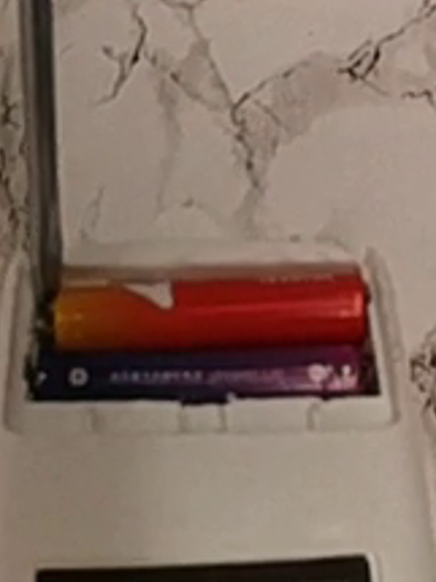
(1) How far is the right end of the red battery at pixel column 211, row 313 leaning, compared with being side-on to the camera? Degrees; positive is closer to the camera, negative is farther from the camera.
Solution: -3
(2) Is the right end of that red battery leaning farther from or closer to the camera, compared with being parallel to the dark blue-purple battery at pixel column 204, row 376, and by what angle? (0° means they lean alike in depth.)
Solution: Farther by 1°
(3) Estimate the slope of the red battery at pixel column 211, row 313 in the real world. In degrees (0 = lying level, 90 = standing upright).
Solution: 17°
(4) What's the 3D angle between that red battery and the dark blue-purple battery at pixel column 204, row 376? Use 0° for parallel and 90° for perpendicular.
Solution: 2°
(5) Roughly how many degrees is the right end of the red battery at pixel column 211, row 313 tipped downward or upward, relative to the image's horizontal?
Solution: Up by 3°
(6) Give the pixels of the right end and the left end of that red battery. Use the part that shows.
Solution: column 367, row 305 and column 54, row 320
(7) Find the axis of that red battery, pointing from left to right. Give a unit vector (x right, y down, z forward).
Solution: [1.00, -0.04, 0.06]
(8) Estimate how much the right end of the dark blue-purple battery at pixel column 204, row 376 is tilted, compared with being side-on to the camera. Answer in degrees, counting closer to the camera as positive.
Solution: -2
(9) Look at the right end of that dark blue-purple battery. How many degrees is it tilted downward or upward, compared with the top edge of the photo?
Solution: Up by 1°
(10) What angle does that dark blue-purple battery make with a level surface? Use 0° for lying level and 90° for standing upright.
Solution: 17°
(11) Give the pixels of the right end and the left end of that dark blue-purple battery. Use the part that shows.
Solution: column 374, row 371 and column 33, row 379
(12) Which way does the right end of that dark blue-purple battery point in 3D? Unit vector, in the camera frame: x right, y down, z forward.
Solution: [1.00, -0.02, 0.05]
